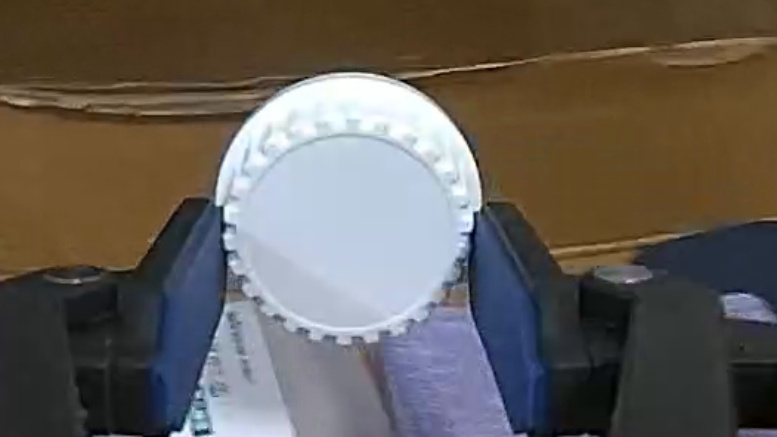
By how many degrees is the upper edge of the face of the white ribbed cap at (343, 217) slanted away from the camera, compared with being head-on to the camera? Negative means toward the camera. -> -13
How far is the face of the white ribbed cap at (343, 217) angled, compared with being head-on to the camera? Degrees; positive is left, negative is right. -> -1
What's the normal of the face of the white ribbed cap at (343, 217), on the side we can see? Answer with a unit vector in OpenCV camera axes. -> [0.06, 0.22, -0.97]
